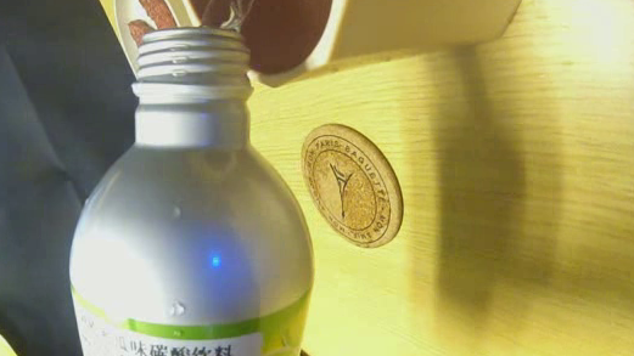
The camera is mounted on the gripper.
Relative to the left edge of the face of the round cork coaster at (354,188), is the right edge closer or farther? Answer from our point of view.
closer
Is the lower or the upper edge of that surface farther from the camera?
the lower edge
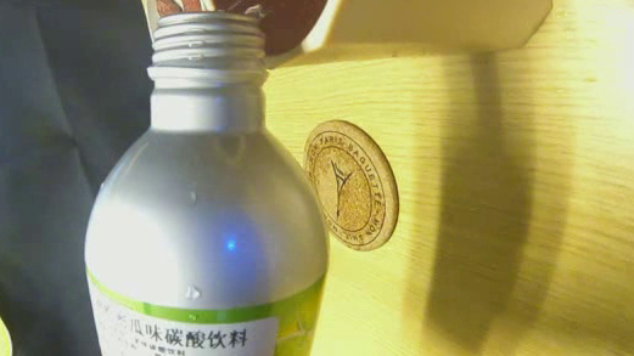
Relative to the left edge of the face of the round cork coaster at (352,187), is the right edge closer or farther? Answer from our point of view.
closer
